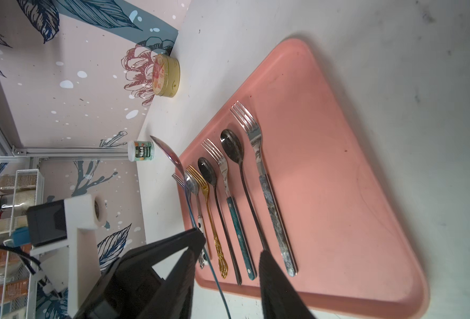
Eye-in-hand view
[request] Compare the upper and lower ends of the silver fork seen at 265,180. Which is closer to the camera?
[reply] Lower
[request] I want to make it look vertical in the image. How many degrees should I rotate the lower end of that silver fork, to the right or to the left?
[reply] Turn it 16 degrees left
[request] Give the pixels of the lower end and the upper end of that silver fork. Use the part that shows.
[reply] 292,276 and 242,98
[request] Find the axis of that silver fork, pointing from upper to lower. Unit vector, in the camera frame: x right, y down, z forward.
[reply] (0.24, 0.92, -0.30)
